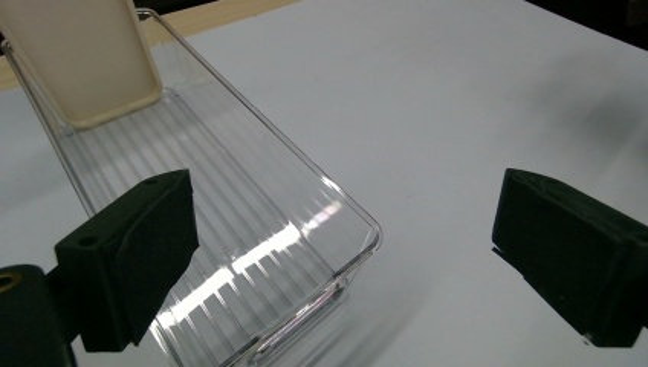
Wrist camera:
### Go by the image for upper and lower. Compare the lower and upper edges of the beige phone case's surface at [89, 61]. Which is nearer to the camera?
upper

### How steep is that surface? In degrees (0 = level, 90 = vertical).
84 degrees

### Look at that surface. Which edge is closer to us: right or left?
left

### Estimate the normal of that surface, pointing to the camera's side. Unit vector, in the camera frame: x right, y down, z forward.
(0.67, 0.56, -0.49)

